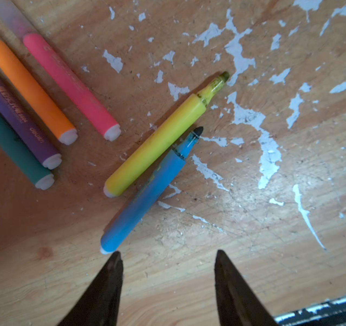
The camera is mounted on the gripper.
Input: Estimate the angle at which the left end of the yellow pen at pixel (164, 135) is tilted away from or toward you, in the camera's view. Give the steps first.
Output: Ends: left (105, 194); right (228, 72)
Axis, right to left (right, down, forward): (-0.74, 0.65, 0.18)
Result: away by 8 degrees
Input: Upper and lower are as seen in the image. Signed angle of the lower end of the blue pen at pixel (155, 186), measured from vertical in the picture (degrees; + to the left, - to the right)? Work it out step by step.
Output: Ends: lower (102, 253); upper (201, 126)
Result: 38
